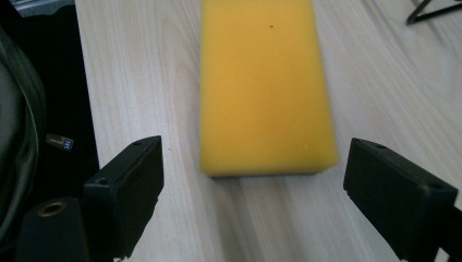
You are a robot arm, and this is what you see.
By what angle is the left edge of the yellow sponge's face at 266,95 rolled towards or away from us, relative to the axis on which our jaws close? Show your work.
Normal (right, down, forward): x=-0.04, y=-0.28, z=-0.96
Line between the fingertips: x=1.00, y=0.01, z=0.01
Result: Away by 3 degrees.
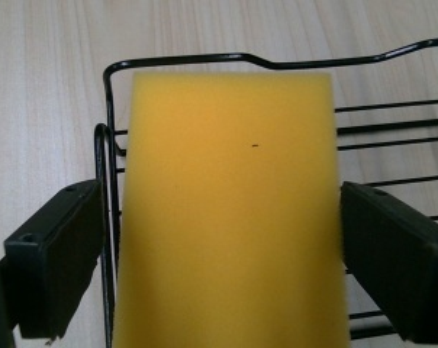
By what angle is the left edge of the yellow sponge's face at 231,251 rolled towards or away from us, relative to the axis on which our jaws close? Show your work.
Normal (right, down, forward): x=0.14, y=-0.13, z=-0.98
Line between the fingertips: x=0.99, y=0.01, z=0.10
Result: Towards by 2 degrees.
